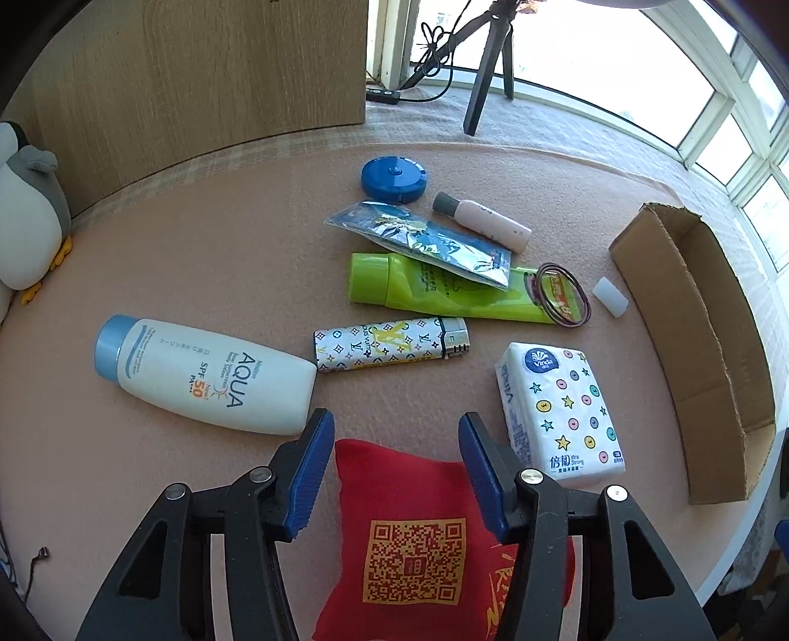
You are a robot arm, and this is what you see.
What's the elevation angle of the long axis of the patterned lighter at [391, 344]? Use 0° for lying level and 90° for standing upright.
1°
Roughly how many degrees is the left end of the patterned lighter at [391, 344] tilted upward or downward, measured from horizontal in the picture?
down by 10°
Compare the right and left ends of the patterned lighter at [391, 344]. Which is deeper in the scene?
right
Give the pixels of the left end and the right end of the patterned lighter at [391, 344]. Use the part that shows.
[315, 357] and [467, 330]
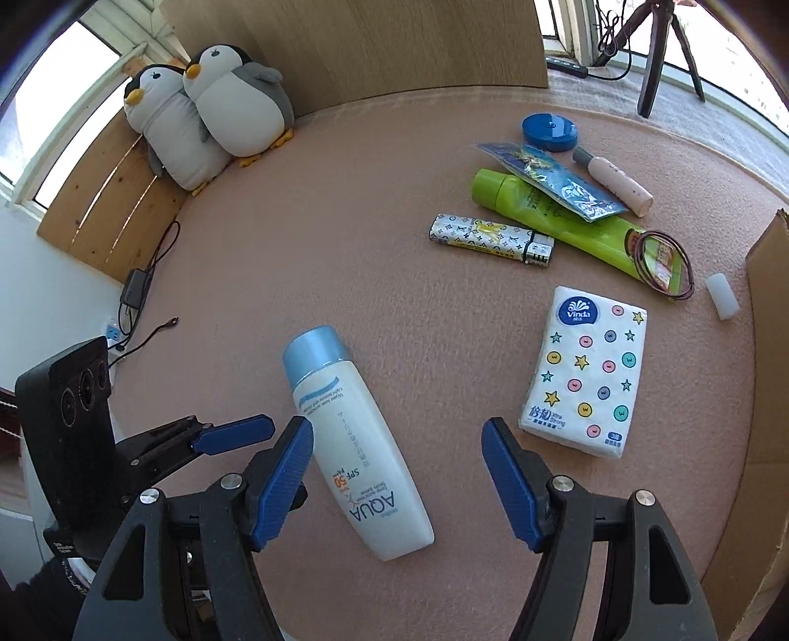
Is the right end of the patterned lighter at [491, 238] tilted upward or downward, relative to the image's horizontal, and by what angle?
down by 13°
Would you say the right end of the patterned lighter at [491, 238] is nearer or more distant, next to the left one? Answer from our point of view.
nearer
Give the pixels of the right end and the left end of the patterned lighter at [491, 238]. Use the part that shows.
[551, 254] and [430, 225]
